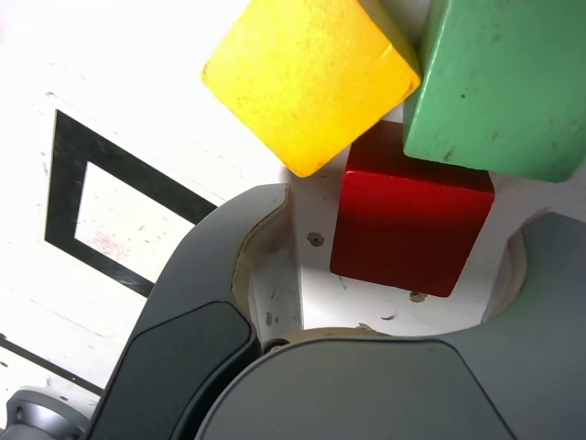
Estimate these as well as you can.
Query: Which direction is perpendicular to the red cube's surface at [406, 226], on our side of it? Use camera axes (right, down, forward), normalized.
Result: (-0.25, 0.51, -0.82)
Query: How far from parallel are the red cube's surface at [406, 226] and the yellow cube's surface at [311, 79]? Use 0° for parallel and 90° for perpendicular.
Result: 2°.
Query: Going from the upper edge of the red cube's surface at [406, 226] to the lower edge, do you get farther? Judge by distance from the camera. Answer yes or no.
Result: Yes.
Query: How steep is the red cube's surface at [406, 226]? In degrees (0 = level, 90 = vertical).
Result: 3°.
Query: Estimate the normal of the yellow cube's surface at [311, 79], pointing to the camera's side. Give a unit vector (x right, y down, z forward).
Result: (-0.23, 0.54, -0.81)
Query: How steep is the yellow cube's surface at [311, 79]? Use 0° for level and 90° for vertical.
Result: 2°.
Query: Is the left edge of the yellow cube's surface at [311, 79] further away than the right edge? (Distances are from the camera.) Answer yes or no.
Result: Yes.
